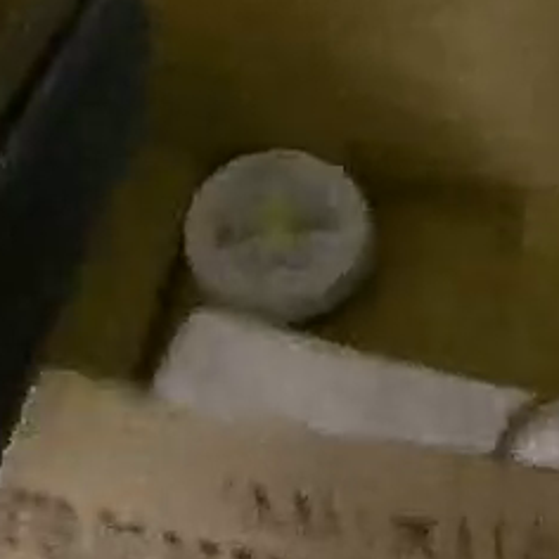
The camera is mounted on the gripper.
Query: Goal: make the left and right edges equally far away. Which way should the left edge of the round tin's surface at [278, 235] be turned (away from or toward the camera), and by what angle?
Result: Turn it toward the camera by 11°
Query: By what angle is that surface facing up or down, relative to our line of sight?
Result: Up by 27°
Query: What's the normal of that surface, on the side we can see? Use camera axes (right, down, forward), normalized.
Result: [-0.16, -0.42, -0.89]
